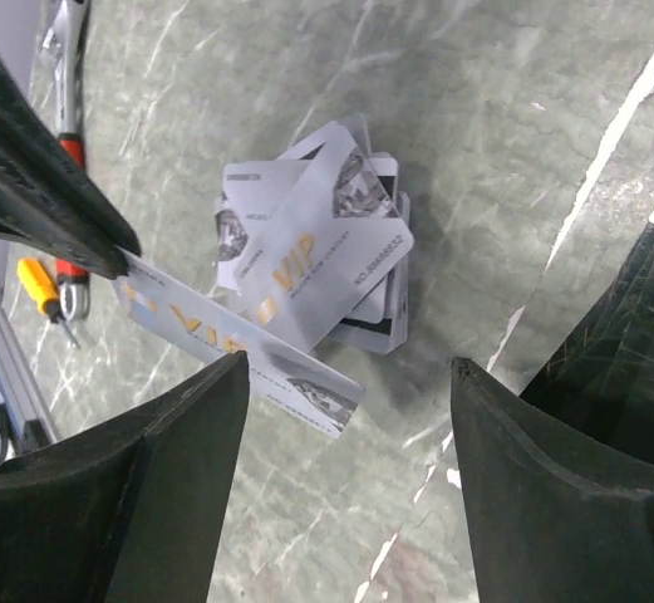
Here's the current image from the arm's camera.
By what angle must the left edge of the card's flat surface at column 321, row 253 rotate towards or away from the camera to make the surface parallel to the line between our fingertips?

turn it 43 deg towards the camera

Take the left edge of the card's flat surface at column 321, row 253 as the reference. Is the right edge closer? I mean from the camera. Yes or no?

yes

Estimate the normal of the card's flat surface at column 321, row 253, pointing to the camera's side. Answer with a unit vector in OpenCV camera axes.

(-0.74, 0.04, -0.68)

